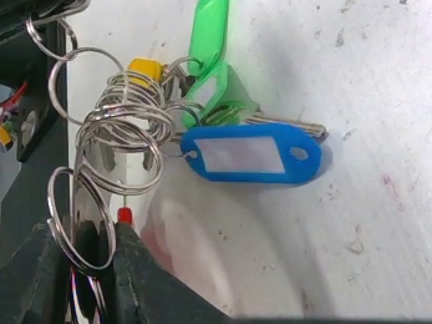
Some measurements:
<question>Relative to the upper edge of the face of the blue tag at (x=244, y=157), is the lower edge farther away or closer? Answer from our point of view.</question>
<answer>Farther away</answer>
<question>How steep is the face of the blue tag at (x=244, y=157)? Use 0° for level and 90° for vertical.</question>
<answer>47 degrees</answer>
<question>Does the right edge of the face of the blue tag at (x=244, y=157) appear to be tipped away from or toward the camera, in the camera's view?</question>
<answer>Toward</answer>
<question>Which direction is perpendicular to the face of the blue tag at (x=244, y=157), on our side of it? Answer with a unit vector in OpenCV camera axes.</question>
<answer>x=-0.57, y=0.51, z=-0.65</answer>
